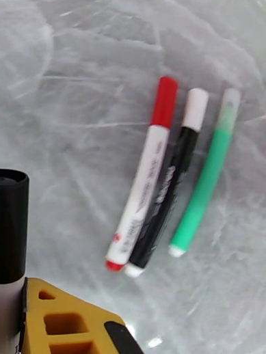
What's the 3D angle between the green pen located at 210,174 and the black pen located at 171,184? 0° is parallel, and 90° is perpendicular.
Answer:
2 deg
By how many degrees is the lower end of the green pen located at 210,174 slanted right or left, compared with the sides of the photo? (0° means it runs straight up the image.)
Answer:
20 deg left
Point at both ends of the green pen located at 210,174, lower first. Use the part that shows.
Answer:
172,256 and 234,89
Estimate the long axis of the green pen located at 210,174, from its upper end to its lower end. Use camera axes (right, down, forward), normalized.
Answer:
x=-0.43, y=0.90, z=-0.07
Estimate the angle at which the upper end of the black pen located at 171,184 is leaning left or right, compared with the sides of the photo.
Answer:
22 deg right
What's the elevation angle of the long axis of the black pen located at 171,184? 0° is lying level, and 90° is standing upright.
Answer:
0 deg
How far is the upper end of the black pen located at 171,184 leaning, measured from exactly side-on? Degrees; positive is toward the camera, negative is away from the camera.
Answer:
-5
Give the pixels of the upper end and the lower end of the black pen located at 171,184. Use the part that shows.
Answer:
201,89 and 127,275
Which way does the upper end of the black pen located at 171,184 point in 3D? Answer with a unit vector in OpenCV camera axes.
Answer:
x=0.40, y=-0.92, z=0.05
